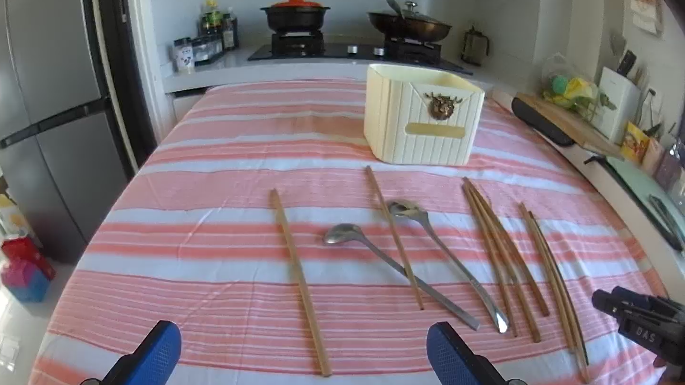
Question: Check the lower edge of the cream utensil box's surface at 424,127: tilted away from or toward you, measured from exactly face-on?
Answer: away

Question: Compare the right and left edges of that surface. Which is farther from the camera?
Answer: right

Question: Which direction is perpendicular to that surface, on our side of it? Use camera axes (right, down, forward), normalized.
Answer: [0.11, 0.58, -0.81]

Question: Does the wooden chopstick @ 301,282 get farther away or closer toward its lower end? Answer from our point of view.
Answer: closer

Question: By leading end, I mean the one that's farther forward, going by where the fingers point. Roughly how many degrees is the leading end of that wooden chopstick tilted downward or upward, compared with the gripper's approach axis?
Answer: 29 degrees up

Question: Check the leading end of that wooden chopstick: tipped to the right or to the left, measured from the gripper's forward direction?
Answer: left

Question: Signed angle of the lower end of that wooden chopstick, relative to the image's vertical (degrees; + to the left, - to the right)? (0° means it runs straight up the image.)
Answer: -16

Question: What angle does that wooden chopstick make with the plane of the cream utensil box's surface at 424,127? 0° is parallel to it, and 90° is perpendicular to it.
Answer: 77 degrees

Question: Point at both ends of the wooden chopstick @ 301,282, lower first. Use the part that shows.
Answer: 329,376 and 274,189

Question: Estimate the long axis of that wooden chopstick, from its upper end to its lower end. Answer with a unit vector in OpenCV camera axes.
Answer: [0.33, 0.56, -0.76]

